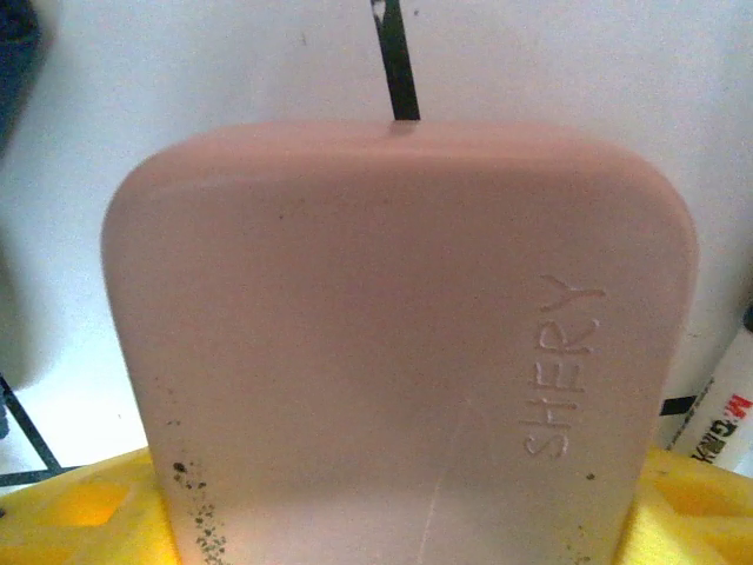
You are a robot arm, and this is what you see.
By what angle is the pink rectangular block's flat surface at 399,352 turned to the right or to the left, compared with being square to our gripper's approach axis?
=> 1 degree left
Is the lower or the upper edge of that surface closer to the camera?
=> Upper
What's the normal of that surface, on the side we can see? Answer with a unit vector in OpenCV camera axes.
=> x=-0.02, y=0.40, z=-0.92
